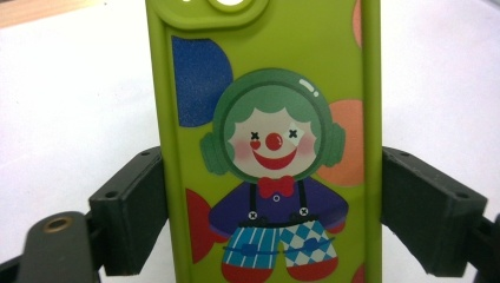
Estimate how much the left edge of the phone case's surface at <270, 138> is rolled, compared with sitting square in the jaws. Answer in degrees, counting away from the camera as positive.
-1
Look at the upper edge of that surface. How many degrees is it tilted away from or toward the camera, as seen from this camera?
7 degrees toward
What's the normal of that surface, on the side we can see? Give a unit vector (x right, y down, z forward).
[0.02, 0.13, -0.99]
